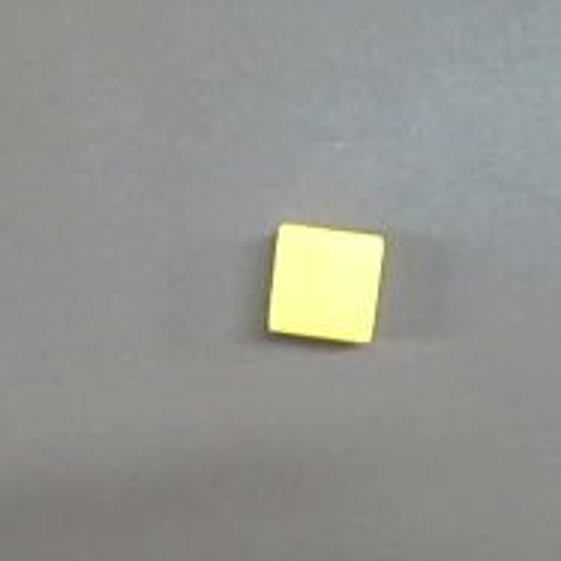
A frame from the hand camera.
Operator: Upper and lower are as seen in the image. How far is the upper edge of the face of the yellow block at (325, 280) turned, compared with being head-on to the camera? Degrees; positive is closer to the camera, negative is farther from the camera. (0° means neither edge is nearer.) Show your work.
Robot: Normal (right, down, forward): (-0.01, 0.02, -1.00)
Result: 1
